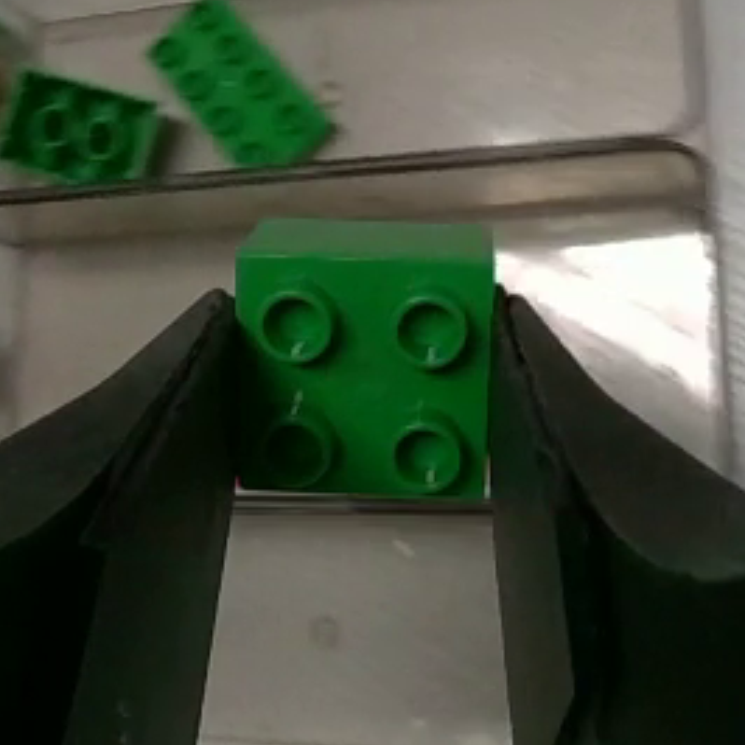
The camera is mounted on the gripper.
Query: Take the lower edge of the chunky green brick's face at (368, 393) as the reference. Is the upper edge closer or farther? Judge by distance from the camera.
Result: closer
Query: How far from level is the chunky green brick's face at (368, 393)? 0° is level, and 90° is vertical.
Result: 26 degrees
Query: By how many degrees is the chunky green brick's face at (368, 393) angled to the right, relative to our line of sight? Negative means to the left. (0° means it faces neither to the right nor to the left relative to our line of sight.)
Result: -3
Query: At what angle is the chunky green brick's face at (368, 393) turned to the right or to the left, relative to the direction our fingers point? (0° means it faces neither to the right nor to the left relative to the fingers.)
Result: to the left by 1 degree
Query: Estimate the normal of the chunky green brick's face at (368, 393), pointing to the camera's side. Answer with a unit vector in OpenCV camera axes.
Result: x=-0.05, y=0.30, z=-0.95
